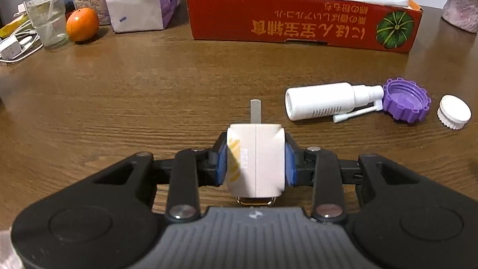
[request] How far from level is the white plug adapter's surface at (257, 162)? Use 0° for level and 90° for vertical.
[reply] 27°
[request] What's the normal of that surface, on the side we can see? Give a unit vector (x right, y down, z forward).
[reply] (-0.05, -0.24, -0.97)
